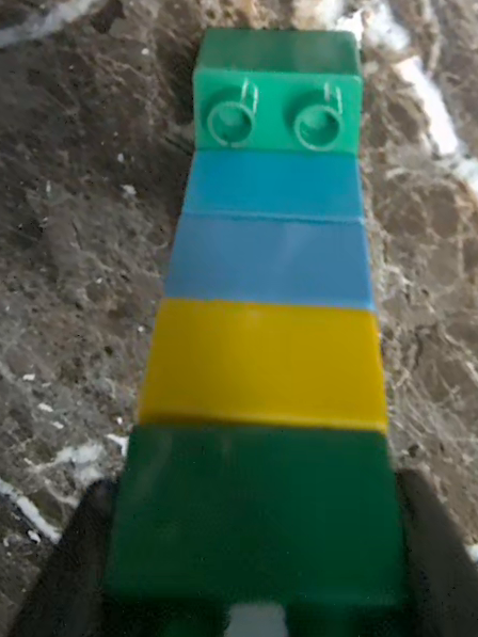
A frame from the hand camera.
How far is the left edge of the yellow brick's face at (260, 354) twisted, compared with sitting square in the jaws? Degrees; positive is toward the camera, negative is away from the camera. -1
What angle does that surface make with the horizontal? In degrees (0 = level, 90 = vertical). 86°
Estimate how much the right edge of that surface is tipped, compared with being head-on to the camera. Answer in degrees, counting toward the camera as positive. 0
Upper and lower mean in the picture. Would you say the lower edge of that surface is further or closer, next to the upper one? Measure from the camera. Closer
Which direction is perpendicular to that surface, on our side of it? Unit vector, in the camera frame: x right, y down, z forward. (-0.02, -0.67, -0.74)
